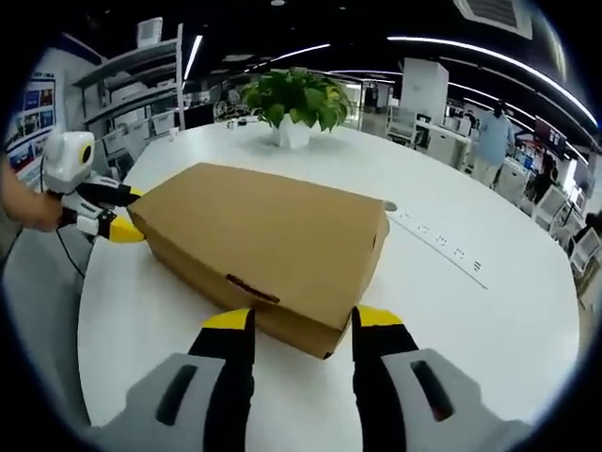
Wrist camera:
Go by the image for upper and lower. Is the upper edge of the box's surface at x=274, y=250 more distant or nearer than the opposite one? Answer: More distant
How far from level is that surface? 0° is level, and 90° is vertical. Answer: 1°
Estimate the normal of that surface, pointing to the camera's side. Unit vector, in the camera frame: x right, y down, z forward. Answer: x=-0.01, y=-0.78, z=-0.63
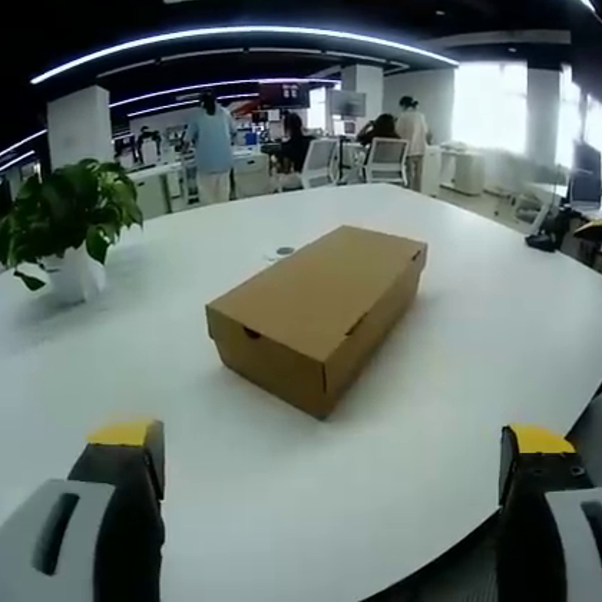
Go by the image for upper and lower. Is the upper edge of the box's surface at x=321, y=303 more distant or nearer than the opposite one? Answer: More distant
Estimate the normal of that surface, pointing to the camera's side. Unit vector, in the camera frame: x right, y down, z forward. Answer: x=-0.06, y=-0.84, z=-0.54
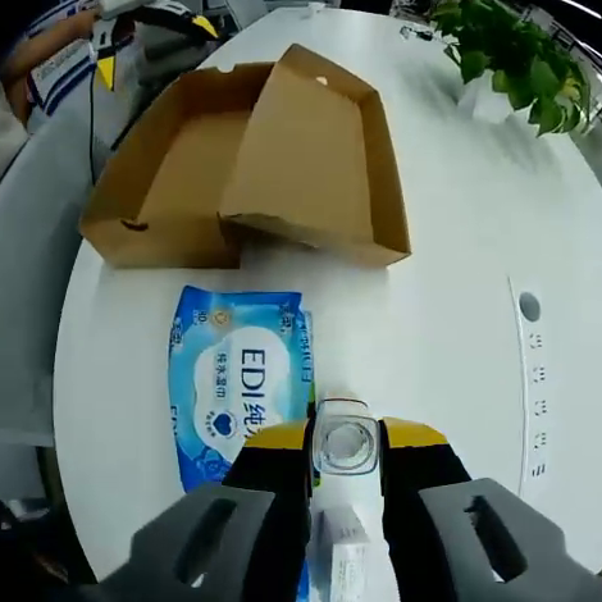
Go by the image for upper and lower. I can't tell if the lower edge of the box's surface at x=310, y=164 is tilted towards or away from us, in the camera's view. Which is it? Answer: Towards
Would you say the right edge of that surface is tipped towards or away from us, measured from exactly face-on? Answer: Away
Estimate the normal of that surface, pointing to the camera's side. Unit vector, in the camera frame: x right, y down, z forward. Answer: x=0.50, y=-0.26, z=-0.83
